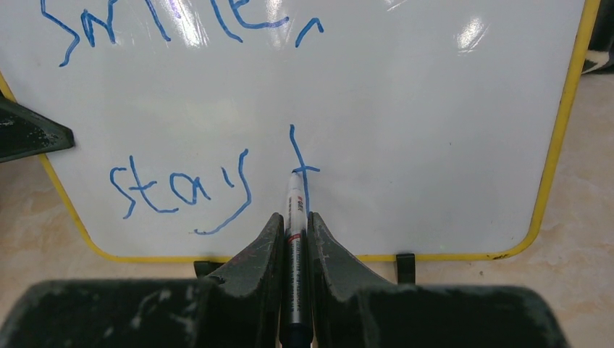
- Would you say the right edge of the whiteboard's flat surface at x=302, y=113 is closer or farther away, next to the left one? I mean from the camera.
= Closer.
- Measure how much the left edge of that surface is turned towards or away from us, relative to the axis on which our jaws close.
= 8° away from us.
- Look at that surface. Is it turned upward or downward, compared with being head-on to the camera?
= Downward.
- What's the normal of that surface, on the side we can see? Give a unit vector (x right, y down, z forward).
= (-0.13, 0.45, -0.88)
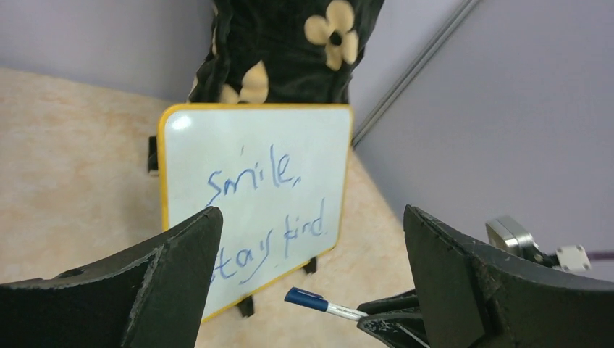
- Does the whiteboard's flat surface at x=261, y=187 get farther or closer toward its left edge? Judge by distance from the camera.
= Closer.
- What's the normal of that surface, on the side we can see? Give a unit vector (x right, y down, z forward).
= (0.75, 0.23, -0.62)
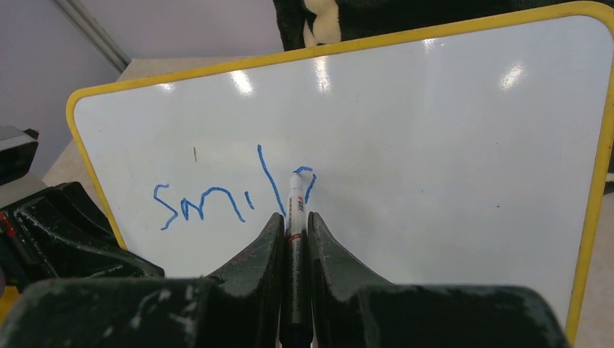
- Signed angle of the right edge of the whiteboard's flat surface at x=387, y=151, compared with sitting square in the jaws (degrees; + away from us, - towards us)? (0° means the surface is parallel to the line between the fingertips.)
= -14
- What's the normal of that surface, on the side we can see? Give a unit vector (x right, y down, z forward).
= (-0.24, 0.39, -0.89)
